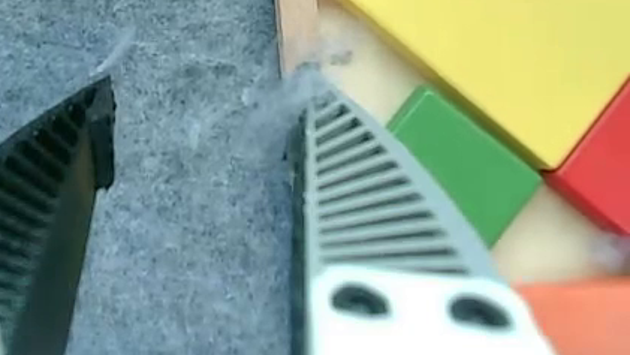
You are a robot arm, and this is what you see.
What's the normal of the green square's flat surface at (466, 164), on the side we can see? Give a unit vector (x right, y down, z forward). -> (0.18, 0.03, -0.98)
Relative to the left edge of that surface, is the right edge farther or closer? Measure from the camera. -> farther
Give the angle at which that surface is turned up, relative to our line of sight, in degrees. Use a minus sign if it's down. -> 0
